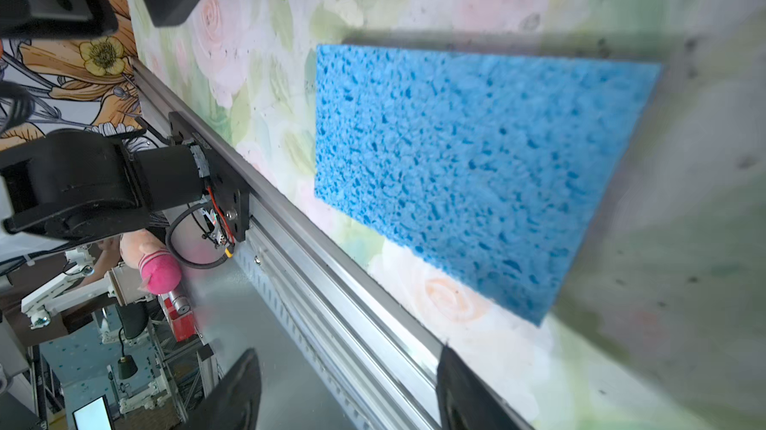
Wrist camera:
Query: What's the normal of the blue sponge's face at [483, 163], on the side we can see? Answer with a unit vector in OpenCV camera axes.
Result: x=-0.63, y=0.29, z=-0.72
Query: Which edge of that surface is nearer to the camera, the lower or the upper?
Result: The upper edge.
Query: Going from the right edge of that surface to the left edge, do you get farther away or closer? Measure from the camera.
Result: Farther away.
